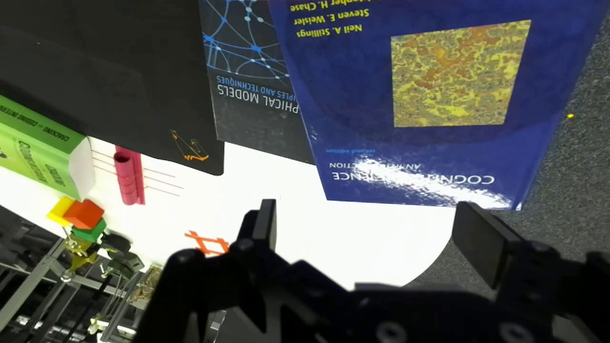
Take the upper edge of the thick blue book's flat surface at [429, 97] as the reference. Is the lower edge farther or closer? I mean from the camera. Farther.
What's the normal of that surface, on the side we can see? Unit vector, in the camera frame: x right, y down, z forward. x=-0.23, y=0.74, z=-0.63
